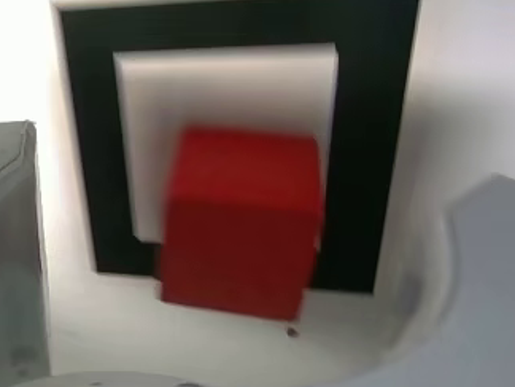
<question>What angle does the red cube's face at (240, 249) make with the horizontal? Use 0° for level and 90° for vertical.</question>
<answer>1 deg</answer>
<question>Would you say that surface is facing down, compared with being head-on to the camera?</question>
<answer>Yes</answer>
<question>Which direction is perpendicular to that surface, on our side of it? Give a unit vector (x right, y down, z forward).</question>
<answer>[-0.01, 0.56, -0.83]</answer>
